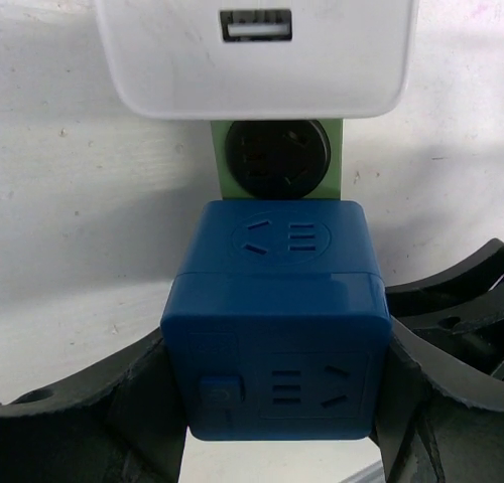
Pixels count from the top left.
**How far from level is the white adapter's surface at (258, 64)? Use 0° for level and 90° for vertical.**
26 degrees

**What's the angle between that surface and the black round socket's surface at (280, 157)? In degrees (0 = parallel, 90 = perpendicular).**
4 degrees

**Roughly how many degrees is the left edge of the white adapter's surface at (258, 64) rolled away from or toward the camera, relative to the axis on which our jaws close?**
toward by 4 degrees

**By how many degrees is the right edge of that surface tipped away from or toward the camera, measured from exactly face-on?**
toward by 2 degrees

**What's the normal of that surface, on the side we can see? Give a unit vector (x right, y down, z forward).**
(-0.04, 0.49, -0.87)

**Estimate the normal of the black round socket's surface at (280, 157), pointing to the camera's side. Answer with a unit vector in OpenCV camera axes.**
(-0.05, 0.55, -0.83)

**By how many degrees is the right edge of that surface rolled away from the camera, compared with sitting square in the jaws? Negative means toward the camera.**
3

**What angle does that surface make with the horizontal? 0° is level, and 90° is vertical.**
27 degrees

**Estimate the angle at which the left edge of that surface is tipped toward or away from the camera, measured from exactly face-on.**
0 degrees

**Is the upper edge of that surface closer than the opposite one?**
yes

